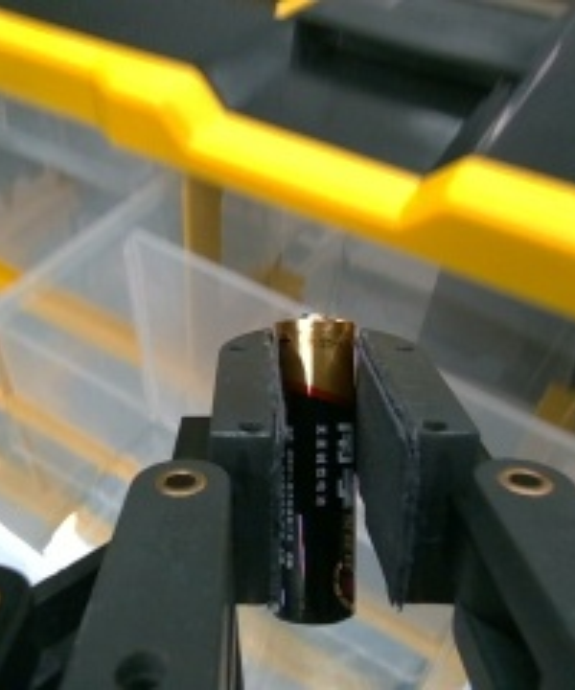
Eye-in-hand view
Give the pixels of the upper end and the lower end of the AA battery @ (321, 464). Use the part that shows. (321, 317) and (320, 623)
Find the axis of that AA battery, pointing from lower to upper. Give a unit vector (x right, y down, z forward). (0.02, -0.97, 0.26)
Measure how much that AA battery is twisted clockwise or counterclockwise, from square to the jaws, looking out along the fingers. 2° clockwise
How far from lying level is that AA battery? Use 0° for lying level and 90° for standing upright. 30°
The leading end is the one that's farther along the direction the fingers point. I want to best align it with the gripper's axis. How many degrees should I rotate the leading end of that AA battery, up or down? turn it 57° down
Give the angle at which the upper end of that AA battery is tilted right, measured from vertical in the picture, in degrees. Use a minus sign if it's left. 0
